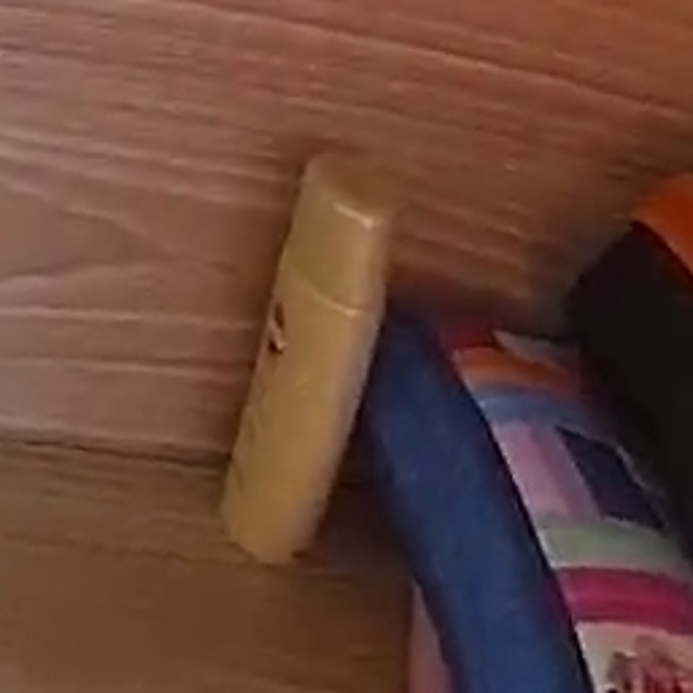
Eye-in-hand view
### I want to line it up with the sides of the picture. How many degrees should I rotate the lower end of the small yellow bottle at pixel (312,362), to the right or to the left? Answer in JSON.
{"turn": "right", "degrees": 13}

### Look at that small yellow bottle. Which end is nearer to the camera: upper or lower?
the upper end

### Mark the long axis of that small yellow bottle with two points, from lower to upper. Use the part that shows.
(259,563) and (356,158)

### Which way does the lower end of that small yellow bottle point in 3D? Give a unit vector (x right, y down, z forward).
[-0.24, 0.89, 0.39]

